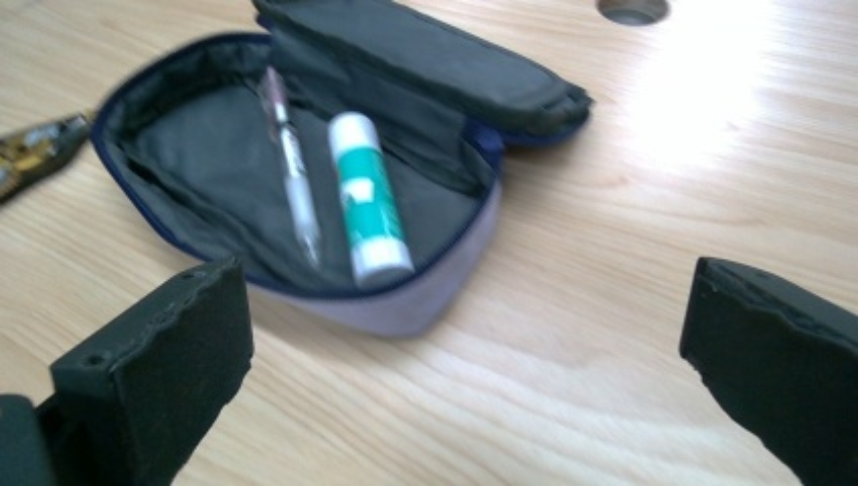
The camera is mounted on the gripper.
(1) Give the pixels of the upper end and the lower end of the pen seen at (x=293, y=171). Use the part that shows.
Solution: (x=267, y=67) and (x=317, y=266)
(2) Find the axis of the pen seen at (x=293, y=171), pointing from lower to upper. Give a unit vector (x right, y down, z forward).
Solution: [-0.34, -0.81, 0.48]
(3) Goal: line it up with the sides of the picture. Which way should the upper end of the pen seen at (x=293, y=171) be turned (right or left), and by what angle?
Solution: turn it right by 14 degrees
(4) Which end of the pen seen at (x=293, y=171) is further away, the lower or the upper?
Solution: the upper end
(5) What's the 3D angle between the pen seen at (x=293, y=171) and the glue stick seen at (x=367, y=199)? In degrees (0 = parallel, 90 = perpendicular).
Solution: 5 degrees
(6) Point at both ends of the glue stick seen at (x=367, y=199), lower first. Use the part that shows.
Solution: (x=387, y=282) and (x=346, y=112)
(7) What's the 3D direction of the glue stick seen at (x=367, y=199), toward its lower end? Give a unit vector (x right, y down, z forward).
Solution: [0.26, 0.81, -0.53]
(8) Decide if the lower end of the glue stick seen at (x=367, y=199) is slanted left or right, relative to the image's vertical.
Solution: right
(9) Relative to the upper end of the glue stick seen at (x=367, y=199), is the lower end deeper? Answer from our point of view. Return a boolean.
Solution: false
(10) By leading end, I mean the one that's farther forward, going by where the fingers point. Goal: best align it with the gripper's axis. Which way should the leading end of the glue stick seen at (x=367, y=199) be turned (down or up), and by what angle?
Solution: turn it down by 39 degrees
